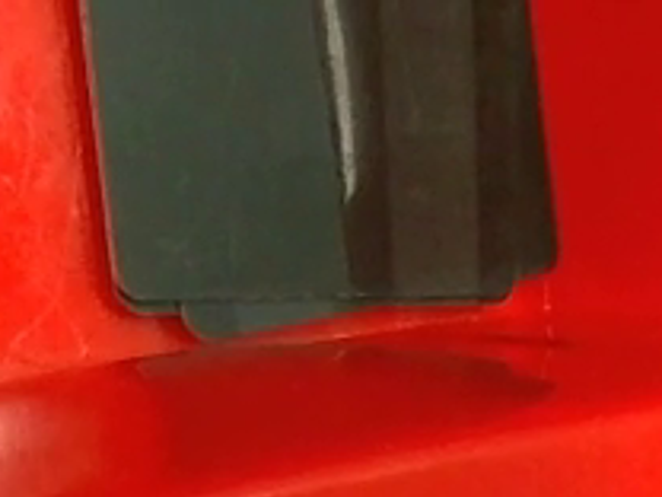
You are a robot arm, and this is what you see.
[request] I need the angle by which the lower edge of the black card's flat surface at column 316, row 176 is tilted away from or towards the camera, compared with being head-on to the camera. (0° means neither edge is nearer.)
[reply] towards by 4 deg
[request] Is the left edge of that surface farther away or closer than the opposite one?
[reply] closer
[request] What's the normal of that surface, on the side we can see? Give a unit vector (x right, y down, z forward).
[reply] [0.41, -0.02, -0.91]
